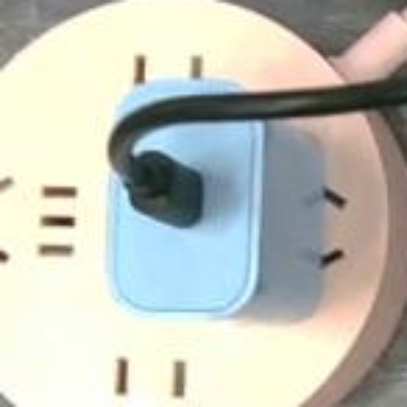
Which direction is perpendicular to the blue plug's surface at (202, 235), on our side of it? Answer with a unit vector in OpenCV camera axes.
x=-0.32, y=-0.16, z=-0.94
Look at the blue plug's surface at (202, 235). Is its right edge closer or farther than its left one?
closer
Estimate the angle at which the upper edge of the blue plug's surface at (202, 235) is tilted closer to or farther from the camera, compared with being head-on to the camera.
farther by 8°
